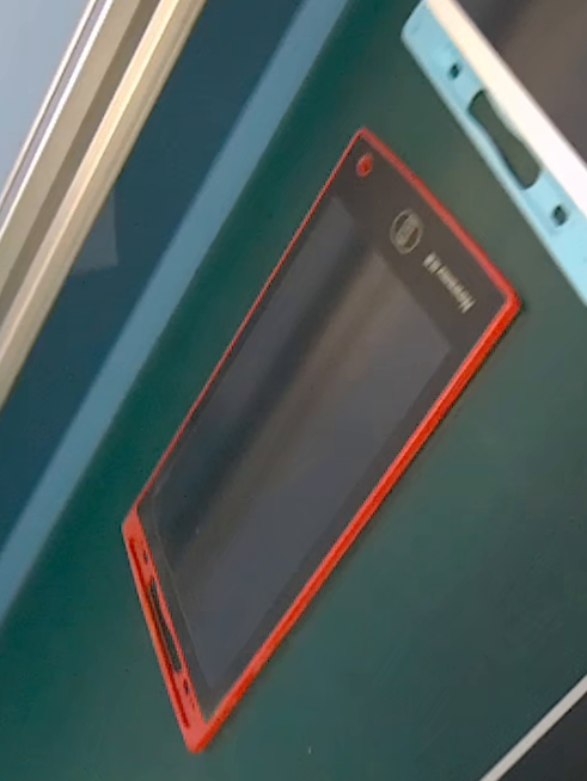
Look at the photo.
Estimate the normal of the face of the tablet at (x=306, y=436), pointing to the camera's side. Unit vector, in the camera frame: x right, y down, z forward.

(-0.80, -0.32, -0.51)

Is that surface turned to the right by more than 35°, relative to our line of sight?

no

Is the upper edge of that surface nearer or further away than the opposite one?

further away

